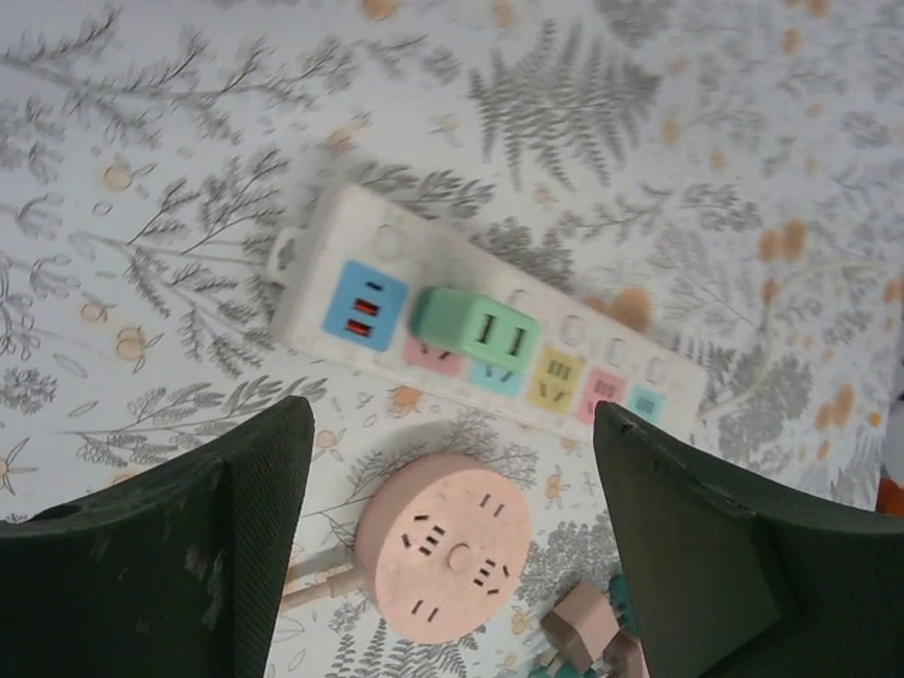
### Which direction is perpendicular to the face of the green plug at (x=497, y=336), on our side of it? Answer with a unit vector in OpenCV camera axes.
[0.52, 0.16, -0.84]

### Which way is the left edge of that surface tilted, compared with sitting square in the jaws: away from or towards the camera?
Towards

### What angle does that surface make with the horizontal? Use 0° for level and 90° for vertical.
1°

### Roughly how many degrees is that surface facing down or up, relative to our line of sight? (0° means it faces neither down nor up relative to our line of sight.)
Down by 11°

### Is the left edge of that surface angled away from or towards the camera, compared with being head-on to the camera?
Towards

